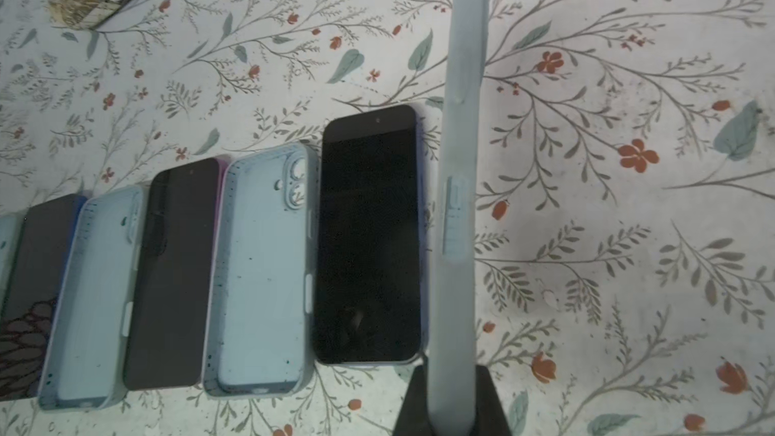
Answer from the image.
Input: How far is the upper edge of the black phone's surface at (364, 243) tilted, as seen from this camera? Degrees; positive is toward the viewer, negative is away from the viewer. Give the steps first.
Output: Normal (right, down, forward): [-0.44, -0.19, -0.88]
Result: -8
